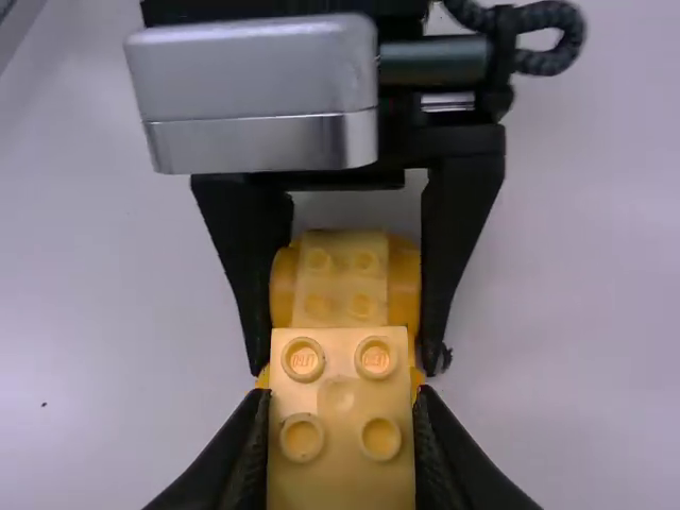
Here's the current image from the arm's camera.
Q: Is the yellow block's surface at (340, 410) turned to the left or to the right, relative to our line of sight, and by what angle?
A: to the left by 1 degree
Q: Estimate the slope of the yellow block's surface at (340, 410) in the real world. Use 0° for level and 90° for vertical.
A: 7 degrees
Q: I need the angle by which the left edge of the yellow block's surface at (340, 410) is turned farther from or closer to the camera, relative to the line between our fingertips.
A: 0 degrees
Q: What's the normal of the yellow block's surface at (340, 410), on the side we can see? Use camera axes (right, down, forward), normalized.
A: x=-0.01, y=-0.42, z=-0.91
